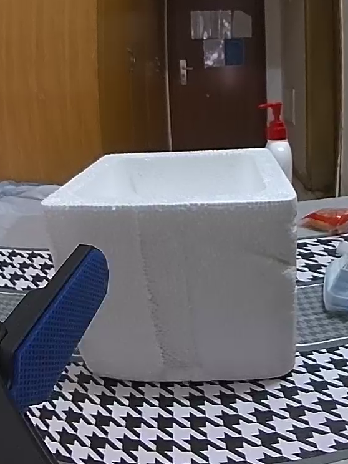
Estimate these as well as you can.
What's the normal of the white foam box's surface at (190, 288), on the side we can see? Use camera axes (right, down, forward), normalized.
[-0.11, 0.40, -0.91]
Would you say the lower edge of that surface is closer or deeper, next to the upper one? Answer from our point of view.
Deeper.
